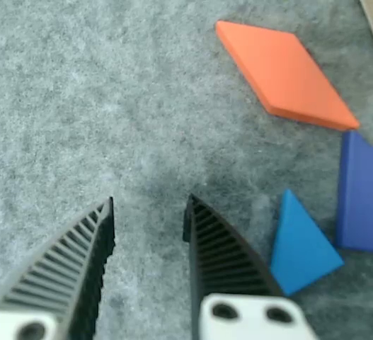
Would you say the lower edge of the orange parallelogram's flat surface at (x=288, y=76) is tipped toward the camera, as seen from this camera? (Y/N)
Y
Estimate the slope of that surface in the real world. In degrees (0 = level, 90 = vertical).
4°
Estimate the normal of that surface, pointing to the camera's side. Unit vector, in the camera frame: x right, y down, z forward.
(-0.06, -0.19, -0.98)
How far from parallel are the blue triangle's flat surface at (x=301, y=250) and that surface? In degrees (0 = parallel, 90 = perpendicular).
4°
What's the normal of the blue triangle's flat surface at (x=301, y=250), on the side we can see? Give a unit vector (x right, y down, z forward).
(-0.12, -0.15, -0.98)
